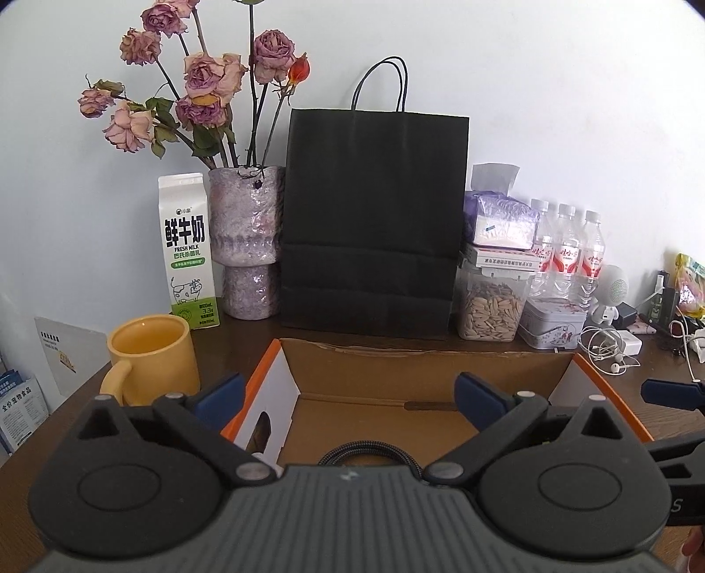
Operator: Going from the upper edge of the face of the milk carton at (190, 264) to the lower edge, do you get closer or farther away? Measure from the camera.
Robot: Farther away.
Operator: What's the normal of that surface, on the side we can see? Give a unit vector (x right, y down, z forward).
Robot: (0.54, 0.28, -0.79)
